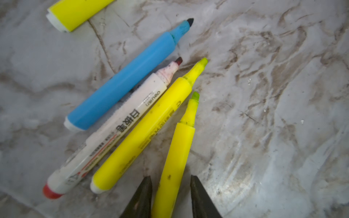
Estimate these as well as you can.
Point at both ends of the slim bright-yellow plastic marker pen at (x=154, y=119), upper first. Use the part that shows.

(x=206, y=58) and (x=93, y=192)

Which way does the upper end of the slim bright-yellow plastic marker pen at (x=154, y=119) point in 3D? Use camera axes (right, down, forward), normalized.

x=0.66, y=-0.74, z=0.15

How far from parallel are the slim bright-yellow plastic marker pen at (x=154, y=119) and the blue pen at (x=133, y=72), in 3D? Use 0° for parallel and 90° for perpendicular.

6°

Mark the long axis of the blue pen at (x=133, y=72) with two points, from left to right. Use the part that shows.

(x=69, y=129) and (x=193, y=18)

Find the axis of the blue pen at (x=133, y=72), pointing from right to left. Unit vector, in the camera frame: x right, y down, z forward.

x=-0.73, y=0.67, z=-0.14

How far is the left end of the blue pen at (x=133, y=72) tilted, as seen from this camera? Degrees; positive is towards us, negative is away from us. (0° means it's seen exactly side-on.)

6

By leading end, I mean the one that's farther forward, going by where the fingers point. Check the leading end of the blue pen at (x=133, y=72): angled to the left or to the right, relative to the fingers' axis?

to the right

